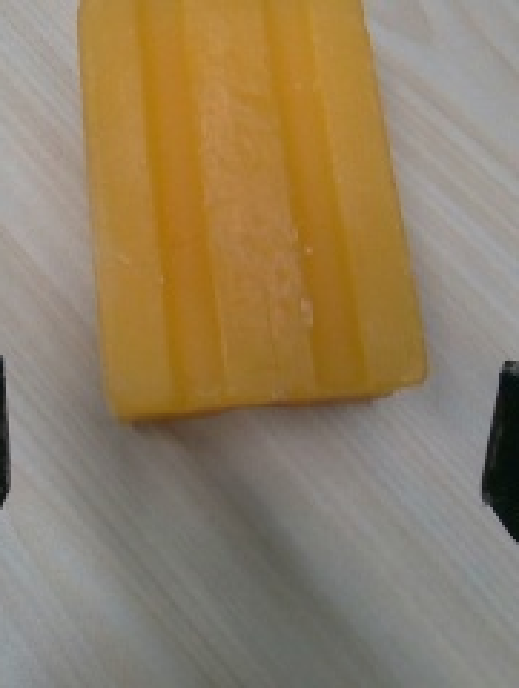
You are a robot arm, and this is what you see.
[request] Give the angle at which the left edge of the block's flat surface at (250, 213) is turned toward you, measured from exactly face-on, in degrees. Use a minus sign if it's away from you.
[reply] 9
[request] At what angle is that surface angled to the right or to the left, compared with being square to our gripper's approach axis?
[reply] Right by 2°.
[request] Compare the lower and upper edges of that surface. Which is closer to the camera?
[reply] Lower.
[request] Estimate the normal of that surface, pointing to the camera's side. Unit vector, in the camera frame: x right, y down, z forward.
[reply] (0.16, -0.19, -0.97)
